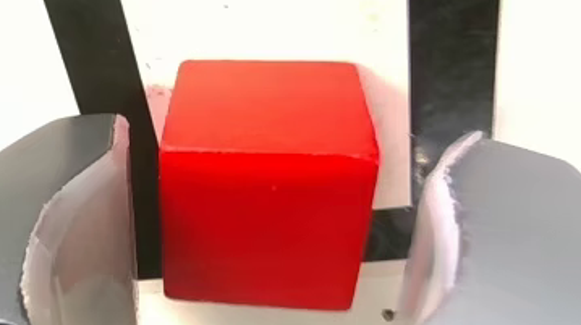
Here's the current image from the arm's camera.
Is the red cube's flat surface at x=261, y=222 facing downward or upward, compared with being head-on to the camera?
downward
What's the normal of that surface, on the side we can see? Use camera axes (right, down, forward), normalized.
x=0.02, y=0.49, z=-0.87
